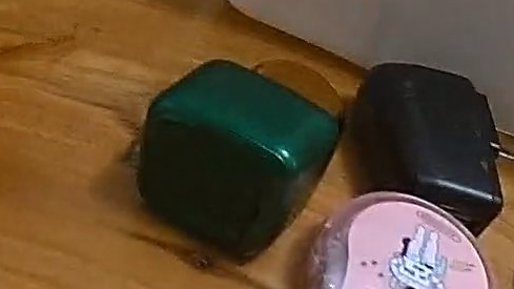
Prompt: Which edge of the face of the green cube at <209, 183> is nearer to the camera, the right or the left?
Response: The right edge.

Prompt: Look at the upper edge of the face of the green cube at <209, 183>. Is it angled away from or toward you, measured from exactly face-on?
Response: Toward me.

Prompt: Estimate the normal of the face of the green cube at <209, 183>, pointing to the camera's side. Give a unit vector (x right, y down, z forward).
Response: (-0.41, 0.23, -0.88)

